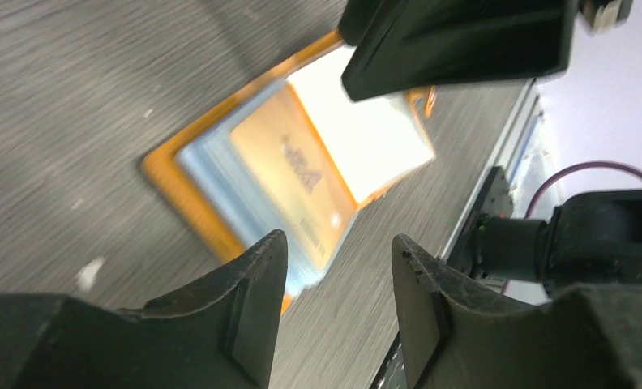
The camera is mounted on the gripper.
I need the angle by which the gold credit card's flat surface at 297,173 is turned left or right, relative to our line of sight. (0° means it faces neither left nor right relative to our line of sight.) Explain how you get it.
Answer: Normal (right, down, forward): [0.76, -0.13, -0.64]
Result: right by 46 degrees
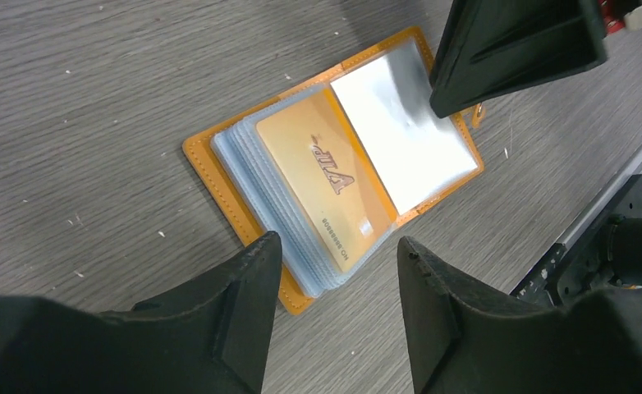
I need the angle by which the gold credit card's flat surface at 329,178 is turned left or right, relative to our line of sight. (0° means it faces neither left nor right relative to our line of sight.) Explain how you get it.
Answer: Normal (right, down, forward): [0.59, -0.16, -0.79]
Result: right by 38 degrees
